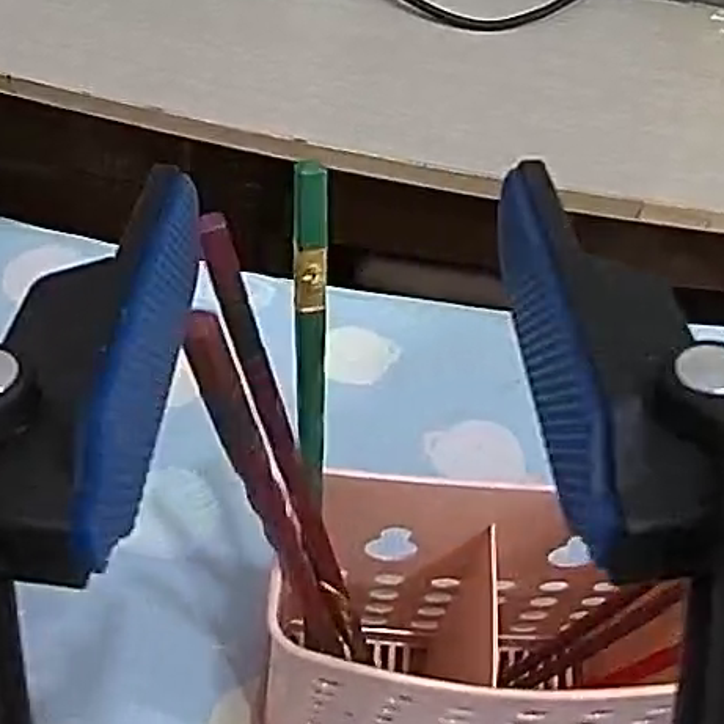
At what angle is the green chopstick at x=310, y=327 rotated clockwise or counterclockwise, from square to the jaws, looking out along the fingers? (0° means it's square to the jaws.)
0 degrees
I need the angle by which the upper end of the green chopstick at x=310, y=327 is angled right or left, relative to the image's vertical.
0 degrees
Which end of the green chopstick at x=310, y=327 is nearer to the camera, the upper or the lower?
Upper
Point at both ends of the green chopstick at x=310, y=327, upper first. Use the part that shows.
x=310, y=161 and x=311, y=492
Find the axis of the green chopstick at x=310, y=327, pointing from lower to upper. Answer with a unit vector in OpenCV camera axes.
[0.02, -0.85, -0.52]
